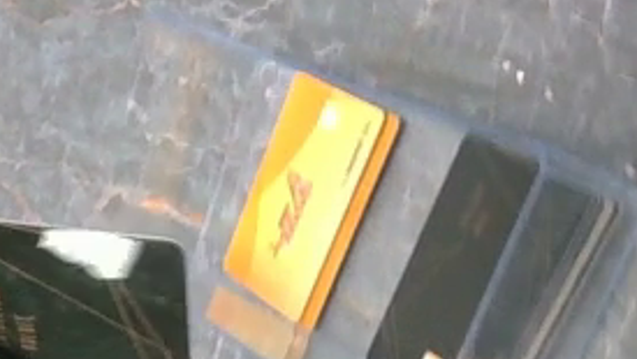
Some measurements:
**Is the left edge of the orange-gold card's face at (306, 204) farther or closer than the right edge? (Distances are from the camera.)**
Farther

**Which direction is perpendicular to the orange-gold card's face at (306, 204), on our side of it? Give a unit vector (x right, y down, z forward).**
x=-0.70, y=-0.18, z=-0.69

